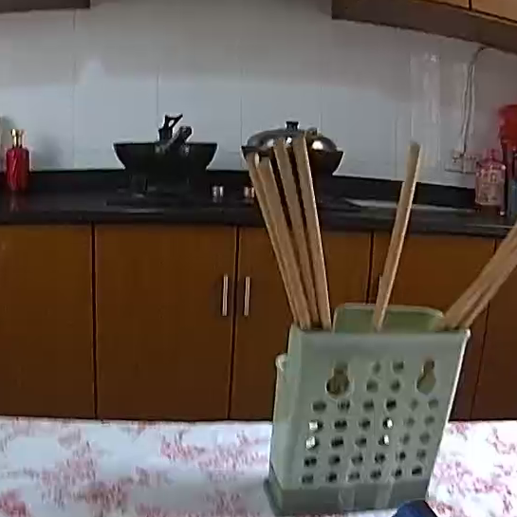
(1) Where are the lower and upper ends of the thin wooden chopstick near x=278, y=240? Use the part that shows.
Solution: x=302, y=329 and x=251, y=152
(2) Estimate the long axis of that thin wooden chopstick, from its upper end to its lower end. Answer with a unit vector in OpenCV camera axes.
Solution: (0.25, 0.81, 0.53)
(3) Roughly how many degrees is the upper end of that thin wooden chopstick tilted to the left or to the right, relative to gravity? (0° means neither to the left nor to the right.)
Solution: 18° left
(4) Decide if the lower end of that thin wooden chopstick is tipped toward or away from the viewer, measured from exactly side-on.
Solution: away
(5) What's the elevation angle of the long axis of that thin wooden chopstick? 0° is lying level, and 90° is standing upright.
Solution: 60°
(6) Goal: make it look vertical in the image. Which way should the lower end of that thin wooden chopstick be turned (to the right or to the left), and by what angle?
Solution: turn it 16° left
